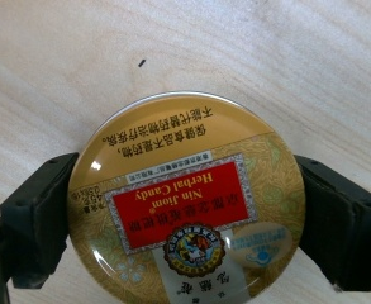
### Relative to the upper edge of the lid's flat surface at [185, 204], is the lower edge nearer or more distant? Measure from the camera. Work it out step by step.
Normal (right, down, forward): [0.10, 0.20, -0.97]
Result: more distant

